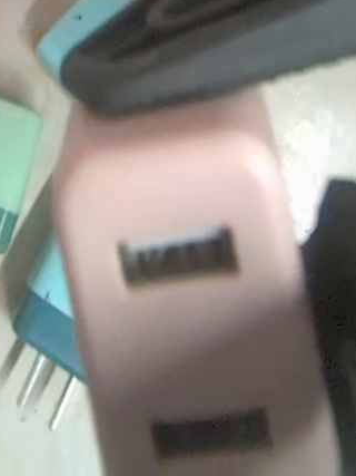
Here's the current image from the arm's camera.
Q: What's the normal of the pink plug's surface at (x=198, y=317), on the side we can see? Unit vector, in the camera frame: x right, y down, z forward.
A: (0.00, 0.48, -0.88)
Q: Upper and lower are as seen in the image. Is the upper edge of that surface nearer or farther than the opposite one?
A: nearer
